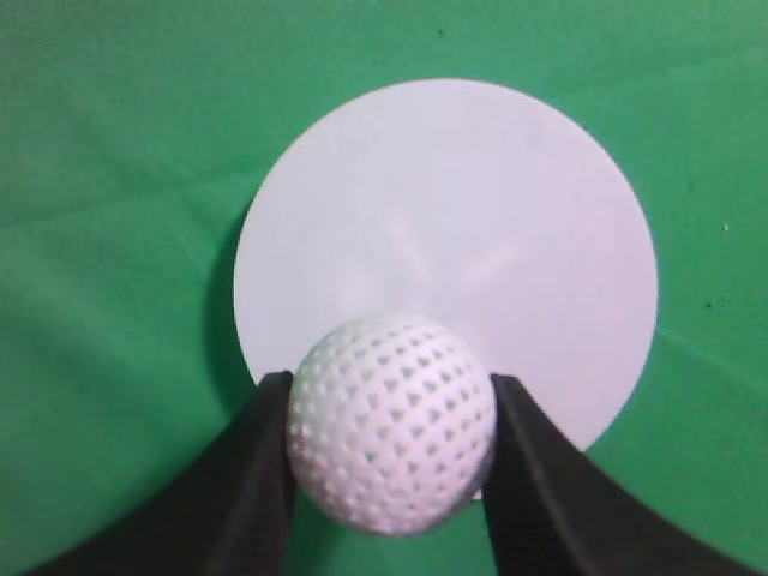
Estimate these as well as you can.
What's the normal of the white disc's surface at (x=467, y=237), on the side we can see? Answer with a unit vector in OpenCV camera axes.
x=-0.11, y=0.12, z=-0.99
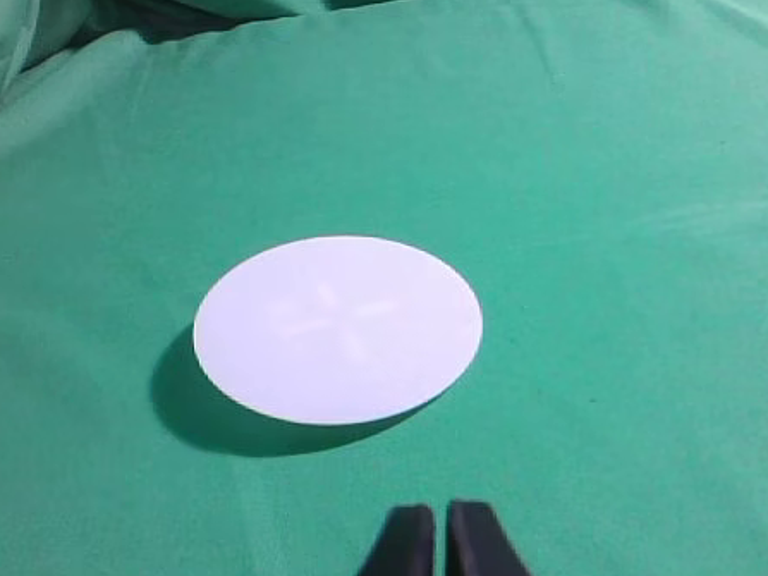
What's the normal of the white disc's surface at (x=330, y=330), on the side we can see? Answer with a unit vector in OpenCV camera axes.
x=-0.06, y=-0.79, z=-0.62
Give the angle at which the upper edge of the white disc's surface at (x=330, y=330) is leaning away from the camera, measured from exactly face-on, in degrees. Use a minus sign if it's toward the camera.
49
